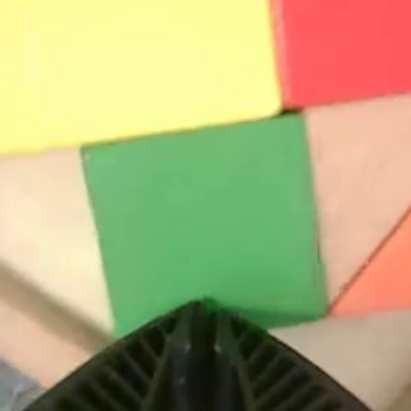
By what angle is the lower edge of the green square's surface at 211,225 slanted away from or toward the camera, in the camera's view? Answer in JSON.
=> {"direction": "away", "degrees": 16}
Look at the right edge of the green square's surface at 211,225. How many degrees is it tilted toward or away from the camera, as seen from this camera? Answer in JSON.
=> {"direction": "toward", "degrees": 3}
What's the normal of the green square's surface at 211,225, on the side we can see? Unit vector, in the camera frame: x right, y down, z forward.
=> (-0.06, 0.24, -0.97)
